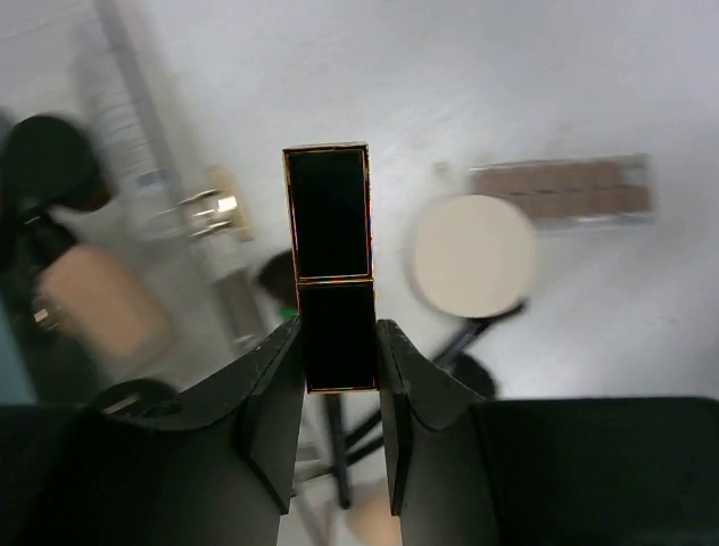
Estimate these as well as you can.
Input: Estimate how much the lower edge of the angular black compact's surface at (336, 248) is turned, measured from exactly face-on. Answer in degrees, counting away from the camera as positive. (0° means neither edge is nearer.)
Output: 12
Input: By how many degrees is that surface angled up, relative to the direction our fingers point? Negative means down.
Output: 35
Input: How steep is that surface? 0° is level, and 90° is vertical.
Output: 19 degrees
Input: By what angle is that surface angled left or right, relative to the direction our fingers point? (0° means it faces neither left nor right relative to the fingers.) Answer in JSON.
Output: {"direction": "left", "degrees": 2}
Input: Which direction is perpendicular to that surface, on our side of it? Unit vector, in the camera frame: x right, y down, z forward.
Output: x=-0.05, y=0.27, z=-0.96
